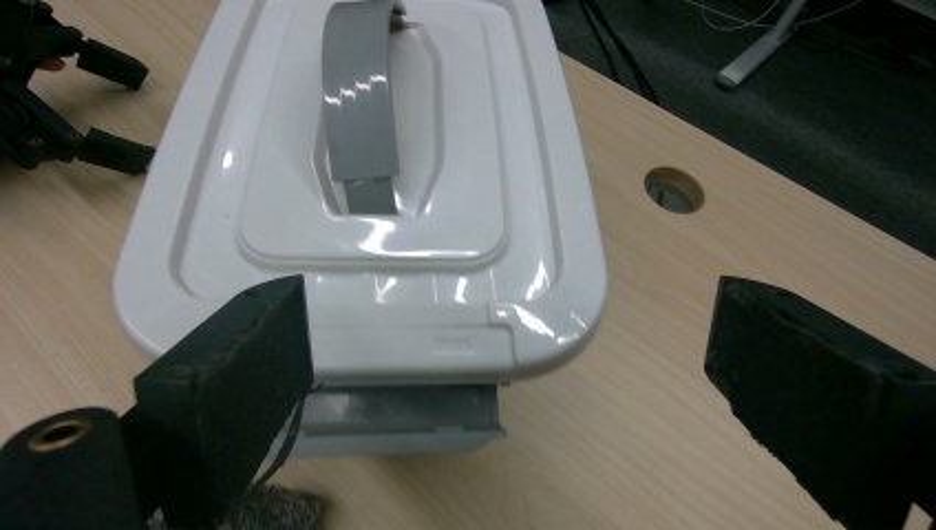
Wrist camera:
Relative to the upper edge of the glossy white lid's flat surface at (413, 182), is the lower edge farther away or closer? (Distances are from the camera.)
closer
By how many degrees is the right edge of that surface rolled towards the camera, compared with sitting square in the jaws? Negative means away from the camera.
-4
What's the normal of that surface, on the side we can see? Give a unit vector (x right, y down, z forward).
[0.07, -0.54, -0.84]
